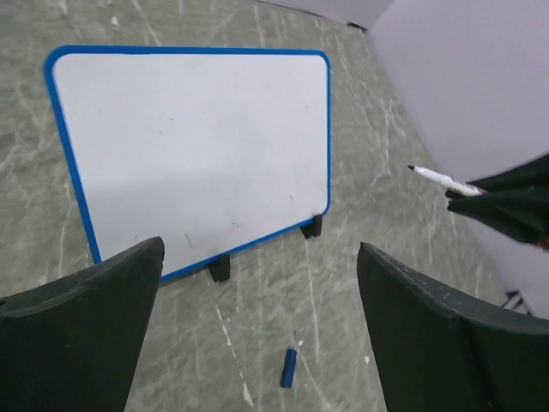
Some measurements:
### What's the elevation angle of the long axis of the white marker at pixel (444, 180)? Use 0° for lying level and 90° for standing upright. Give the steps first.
Ends: right (483, 197); left (408, 166)
Axis, left to right (right, down, forward): [0.92, 0.32, 0.22]
Up: [0.50, -0.39, -0.77]
Result: 10°.

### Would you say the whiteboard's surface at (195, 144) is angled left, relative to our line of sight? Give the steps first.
Normal (right, down, forward): [0.64, 0.23, -0.74]
Result: No.

